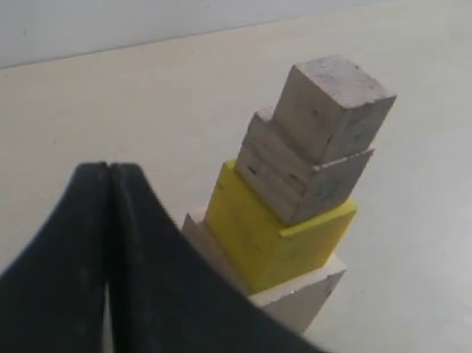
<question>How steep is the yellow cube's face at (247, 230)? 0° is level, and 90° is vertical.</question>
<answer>90 degrees</answer>
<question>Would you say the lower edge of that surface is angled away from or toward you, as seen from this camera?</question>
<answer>Away</answer>
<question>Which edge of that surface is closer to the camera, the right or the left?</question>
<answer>Right</answer>
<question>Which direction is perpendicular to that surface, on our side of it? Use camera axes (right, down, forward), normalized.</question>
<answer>x=-0.79, y=0.26, z=-0.56</answer>
